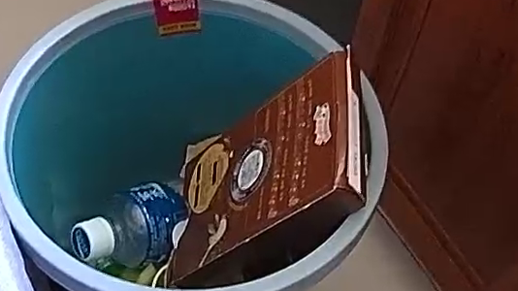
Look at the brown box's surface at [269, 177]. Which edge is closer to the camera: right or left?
the right edge
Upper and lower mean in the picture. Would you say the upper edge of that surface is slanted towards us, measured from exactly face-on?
no
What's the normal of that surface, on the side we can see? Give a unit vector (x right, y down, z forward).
[-0.79, -0.39, -0.46]
